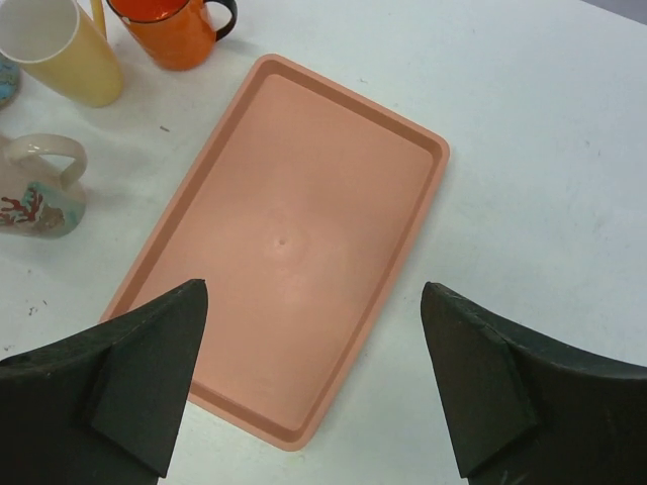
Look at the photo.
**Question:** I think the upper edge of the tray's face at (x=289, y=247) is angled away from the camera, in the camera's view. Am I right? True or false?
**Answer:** True.

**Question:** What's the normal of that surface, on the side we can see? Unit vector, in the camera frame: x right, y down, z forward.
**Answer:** [-0.01, -0.16, -0.99]

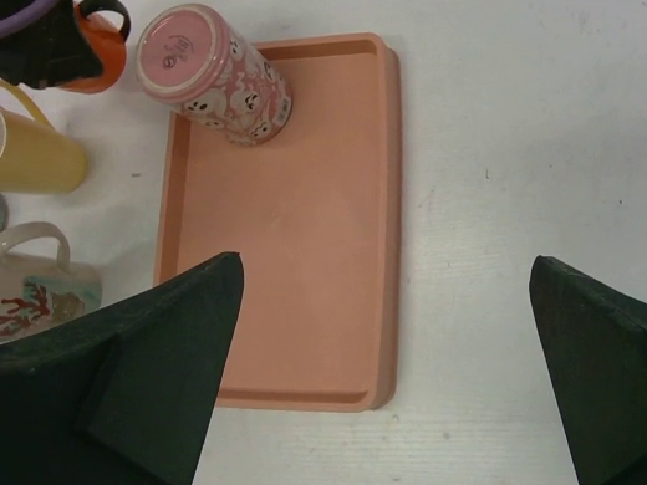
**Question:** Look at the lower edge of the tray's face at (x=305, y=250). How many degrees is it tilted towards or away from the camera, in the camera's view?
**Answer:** 5 degrees towards the camera.

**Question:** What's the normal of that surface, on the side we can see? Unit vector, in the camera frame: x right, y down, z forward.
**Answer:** [-0.38, -0.10, -0.92]

